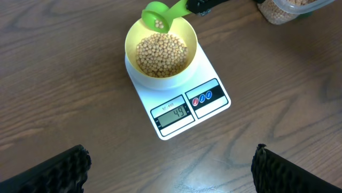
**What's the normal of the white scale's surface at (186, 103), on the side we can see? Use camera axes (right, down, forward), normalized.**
[0.04, -0.13, -0.99]

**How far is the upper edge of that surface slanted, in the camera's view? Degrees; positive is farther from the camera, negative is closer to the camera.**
5

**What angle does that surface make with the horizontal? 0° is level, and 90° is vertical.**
6 deg

